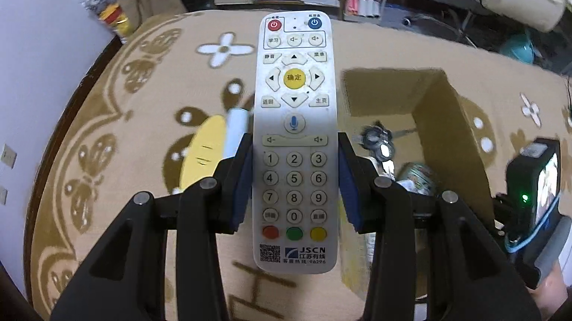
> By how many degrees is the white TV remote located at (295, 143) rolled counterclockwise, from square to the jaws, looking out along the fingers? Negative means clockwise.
0
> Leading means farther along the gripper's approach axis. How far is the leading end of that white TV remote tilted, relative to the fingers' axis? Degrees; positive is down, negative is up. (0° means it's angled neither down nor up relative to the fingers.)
-58
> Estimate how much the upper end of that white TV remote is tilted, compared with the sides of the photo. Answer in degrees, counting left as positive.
0
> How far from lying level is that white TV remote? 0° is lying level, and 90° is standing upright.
24°
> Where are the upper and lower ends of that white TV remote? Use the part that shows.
(295, 10) and (295, 274)
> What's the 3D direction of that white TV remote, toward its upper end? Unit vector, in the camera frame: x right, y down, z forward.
x=0.01, y=-1.00, z=-0.06
